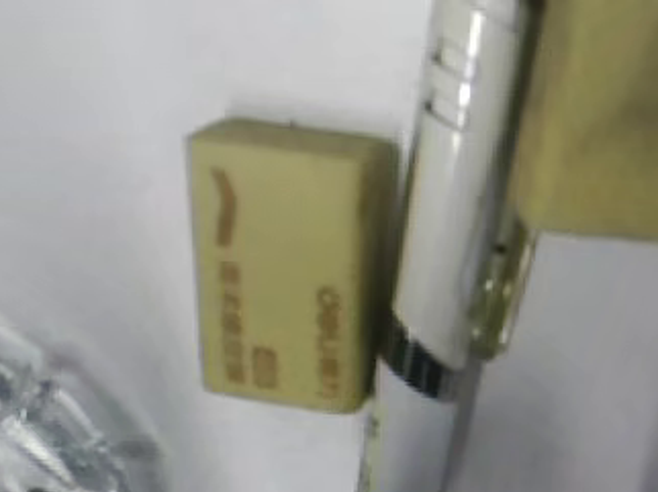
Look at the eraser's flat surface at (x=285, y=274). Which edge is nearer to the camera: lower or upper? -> Upper
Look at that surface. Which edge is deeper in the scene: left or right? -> Left
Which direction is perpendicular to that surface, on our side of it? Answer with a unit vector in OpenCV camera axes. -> [-0.29, 0.30, -0.91]
